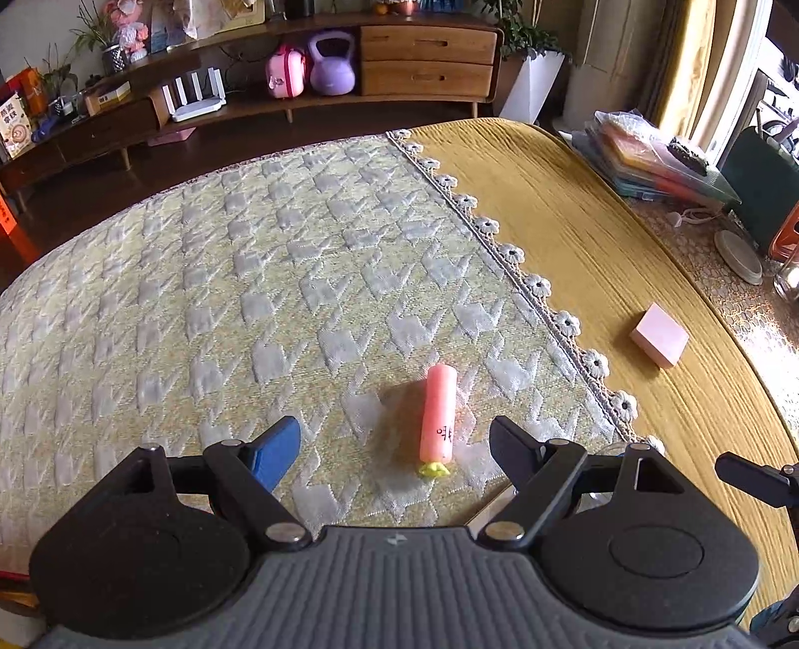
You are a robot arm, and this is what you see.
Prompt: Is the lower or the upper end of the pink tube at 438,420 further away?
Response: The upper end

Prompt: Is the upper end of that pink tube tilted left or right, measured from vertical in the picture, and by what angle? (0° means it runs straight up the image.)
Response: Right by 6°

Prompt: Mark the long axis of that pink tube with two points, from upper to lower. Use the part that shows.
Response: 444,364 and 431,477

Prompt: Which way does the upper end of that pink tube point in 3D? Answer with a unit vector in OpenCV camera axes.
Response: (0.14, -0.82, 0.55)

